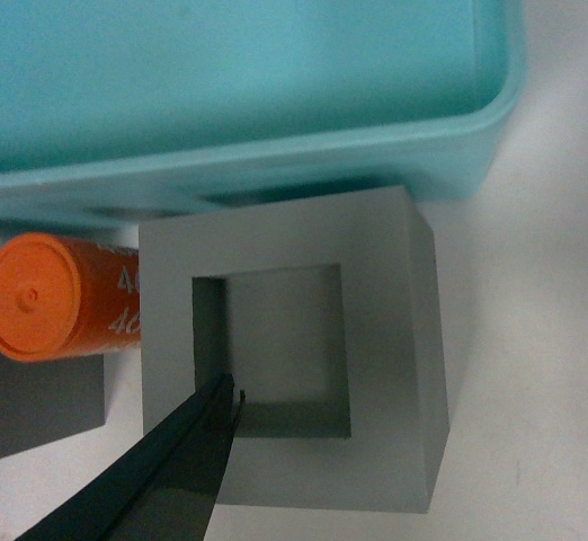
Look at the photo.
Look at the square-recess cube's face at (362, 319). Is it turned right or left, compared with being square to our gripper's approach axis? Left
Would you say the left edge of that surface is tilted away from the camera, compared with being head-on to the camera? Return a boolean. True
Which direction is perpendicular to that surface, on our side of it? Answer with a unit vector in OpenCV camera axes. x=-0.41, y=-0.09, z=-0.91
